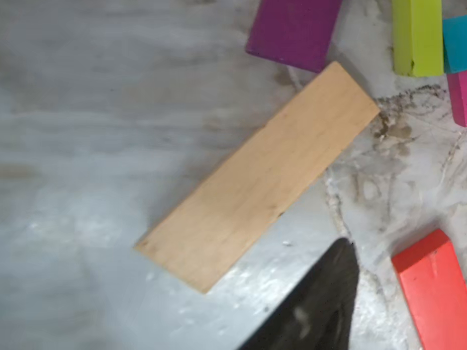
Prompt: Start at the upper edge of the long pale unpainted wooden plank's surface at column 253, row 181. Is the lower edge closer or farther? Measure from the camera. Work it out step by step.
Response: Normal (right, down, forward): [-0.11, 0.26, -0.96]
Result: Farther.

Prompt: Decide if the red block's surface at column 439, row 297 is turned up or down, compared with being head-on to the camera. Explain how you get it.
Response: Normal (right, down, forward): [-0.12, 0.25, -0.96]
Result: Down.

